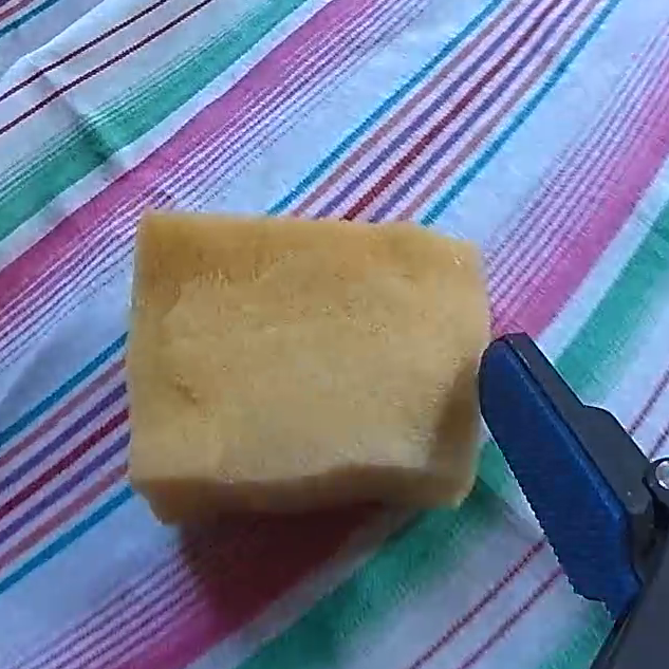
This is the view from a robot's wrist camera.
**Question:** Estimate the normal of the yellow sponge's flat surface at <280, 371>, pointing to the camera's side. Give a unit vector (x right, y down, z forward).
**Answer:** [0.07, -0.37, -0.93]

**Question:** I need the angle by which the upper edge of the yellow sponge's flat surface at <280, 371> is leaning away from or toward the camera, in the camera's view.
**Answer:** 18° away from the camera

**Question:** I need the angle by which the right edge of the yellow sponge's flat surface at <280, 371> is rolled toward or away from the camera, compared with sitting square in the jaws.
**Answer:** 5° toward the camera

